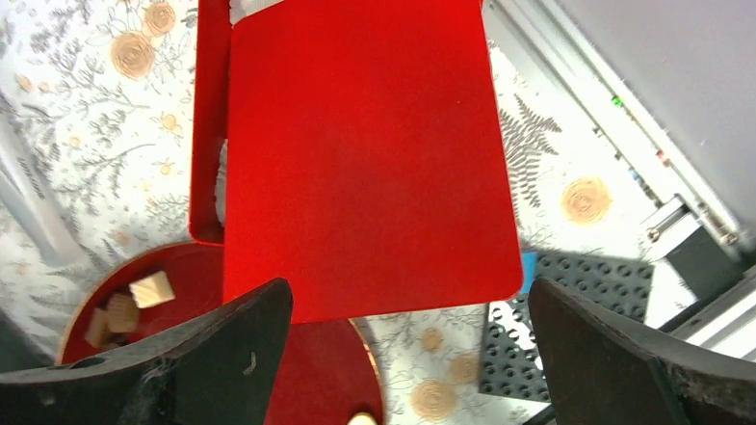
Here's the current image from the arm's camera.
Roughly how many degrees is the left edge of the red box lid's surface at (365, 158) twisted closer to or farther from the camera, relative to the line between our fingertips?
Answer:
17° farther from the camera
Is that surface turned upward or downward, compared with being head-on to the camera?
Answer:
Upward
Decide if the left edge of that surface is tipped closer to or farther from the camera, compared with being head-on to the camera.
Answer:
Farther from the camera
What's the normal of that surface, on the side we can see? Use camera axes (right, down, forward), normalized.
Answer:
[-0.37, -0.23, -0.90]
